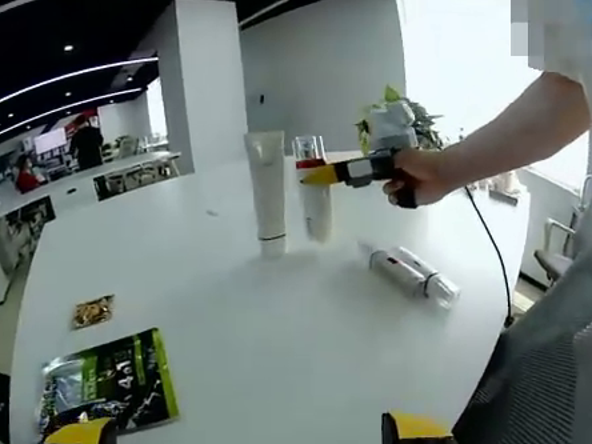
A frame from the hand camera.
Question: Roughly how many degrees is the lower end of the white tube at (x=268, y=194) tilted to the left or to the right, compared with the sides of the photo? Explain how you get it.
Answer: Ends: lower (x=272, y=256); upper (x=264, y=132)
Result: 4° right

